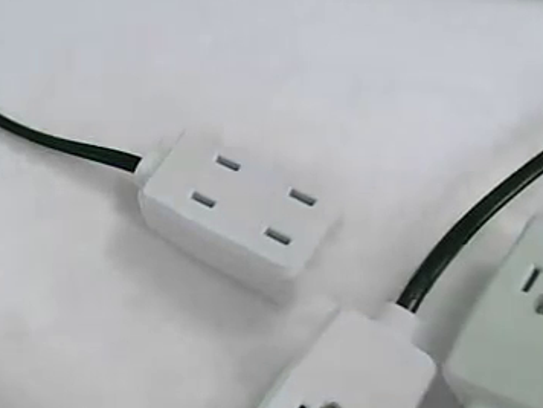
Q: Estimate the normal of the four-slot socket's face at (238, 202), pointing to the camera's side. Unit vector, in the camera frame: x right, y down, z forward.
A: x=0.03, y=-0.50, z=-0.86
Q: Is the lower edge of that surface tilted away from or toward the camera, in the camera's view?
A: toward
